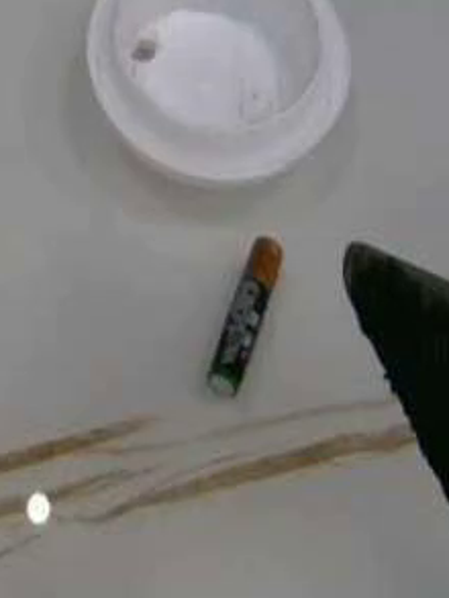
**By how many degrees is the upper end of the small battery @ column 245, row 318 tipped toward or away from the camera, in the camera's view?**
28° away

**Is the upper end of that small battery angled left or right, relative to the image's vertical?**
right

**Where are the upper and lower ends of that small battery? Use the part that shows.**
column 272, row 238 and column 218, row 396

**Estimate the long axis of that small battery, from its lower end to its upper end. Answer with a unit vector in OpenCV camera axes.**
x=0.37, y=-0.80, z=0.47

